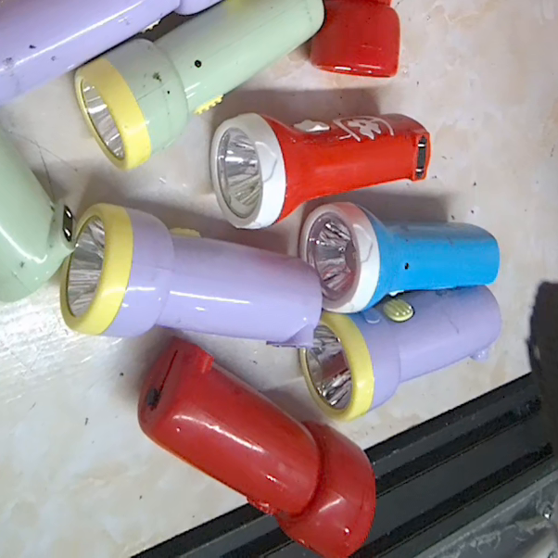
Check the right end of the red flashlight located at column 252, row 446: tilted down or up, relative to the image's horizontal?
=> down
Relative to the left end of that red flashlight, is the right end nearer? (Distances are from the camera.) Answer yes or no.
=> no
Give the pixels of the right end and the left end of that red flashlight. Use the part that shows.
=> column 371, row 522 and column 145, row 379
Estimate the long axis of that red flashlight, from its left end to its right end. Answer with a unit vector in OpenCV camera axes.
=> (0.70, 0.45, 0.56)
